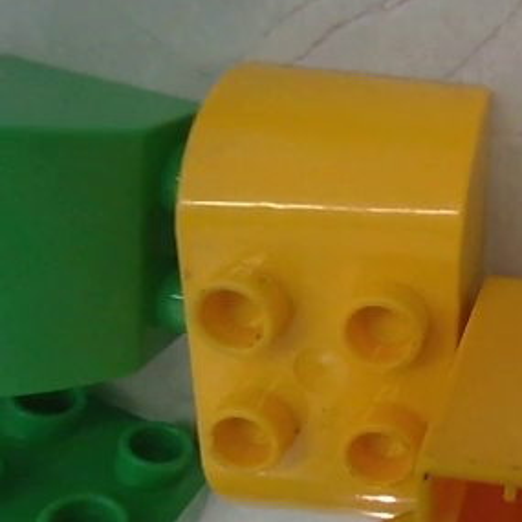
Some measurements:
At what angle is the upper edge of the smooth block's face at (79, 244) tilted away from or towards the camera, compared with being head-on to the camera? Towards by 24°
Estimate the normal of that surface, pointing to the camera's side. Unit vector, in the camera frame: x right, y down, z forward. [0.18, 0.42, -0.89]
